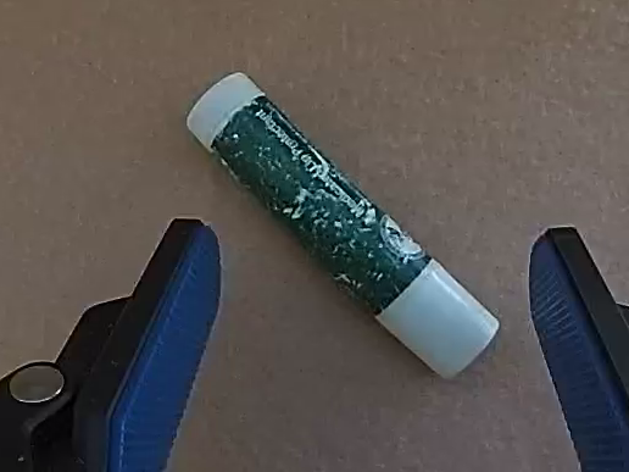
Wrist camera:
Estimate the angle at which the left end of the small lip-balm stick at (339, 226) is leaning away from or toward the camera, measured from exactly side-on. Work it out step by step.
Ends: left (206, 90); right (476, 356)
Axis, right to left (right, down, forward): [-0.70, -0.71, 0.05]
Result: 2° away
